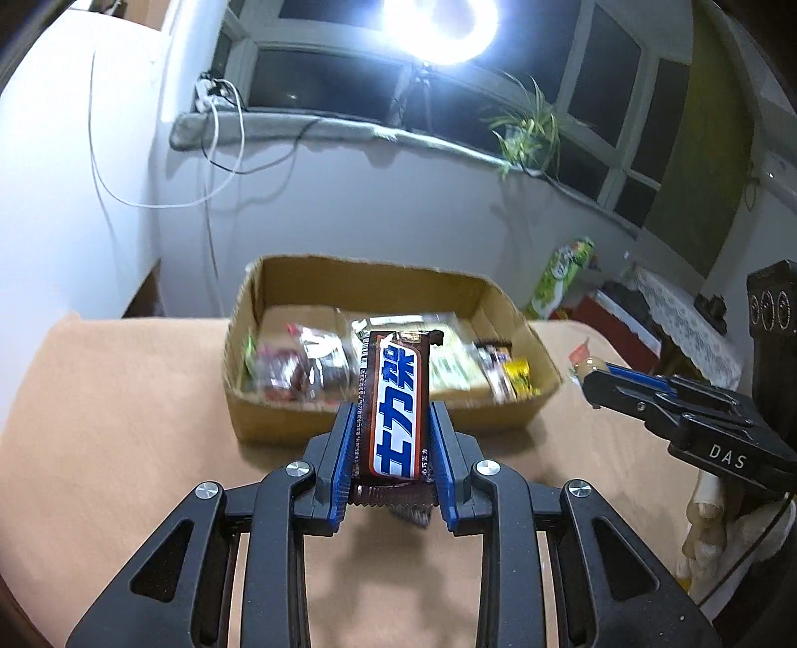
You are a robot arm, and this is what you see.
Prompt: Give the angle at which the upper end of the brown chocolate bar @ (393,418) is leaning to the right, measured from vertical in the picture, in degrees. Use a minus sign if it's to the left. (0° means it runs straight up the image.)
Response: 3

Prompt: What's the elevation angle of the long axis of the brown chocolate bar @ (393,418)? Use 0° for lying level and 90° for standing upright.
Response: 20 degrees

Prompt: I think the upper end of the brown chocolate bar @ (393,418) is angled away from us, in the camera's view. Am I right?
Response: yes

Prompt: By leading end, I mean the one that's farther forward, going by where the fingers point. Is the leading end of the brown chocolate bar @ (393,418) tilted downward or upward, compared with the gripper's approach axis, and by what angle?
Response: 43 degrees upward

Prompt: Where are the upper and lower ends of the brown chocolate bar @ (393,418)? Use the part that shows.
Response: (397,329) and (389,506)

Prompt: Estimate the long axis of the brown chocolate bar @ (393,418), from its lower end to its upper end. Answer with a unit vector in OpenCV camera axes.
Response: [0.03, -0.84, 0.55]

